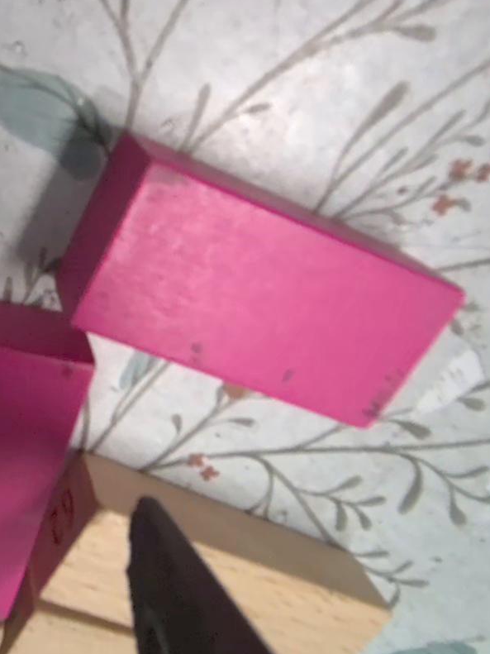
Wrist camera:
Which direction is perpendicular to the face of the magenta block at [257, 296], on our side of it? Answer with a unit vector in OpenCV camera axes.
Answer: x=0.43, y=0.51, z=-0.74
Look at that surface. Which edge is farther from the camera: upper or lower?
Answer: the lower edge
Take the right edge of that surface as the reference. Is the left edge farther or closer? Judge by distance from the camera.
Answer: closer
